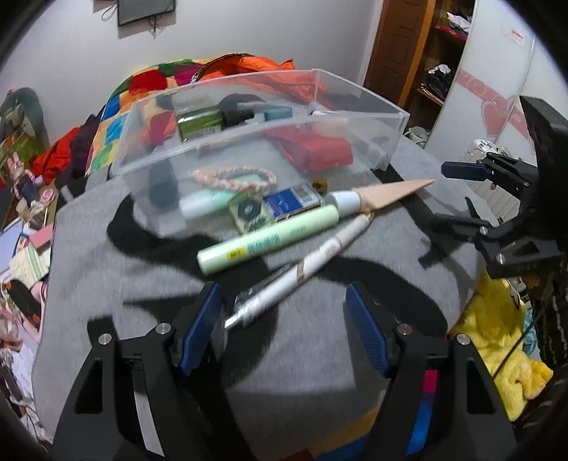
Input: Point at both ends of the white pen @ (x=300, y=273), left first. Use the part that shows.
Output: (x=224, y=328) and (x=373, y=212)
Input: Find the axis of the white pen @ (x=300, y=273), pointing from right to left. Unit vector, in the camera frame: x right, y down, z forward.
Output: (-0.75, 0.48, -0.45)
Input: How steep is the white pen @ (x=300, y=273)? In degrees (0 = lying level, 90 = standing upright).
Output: 1 degree
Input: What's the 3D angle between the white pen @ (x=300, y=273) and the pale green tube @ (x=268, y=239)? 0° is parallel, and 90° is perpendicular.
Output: 12 degrees
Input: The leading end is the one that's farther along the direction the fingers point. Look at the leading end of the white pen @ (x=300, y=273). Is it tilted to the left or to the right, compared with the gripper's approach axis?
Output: right
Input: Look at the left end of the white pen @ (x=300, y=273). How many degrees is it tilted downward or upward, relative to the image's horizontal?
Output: down by 38 degrees
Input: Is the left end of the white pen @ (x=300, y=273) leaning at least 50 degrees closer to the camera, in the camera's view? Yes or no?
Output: no
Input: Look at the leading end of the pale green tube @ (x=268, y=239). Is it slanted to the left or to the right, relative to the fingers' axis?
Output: right
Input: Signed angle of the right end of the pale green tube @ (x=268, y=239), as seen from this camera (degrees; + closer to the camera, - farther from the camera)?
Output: -17
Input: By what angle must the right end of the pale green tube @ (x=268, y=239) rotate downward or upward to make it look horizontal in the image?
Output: turn it down by 21 degrees
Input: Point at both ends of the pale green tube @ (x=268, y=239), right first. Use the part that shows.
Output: (x=337, y=211) and (x=199, y=266)
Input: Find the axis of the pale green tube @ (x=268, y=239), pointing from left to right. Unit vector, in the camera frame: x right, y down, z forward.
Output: (0.88, -0.34, 0.34)
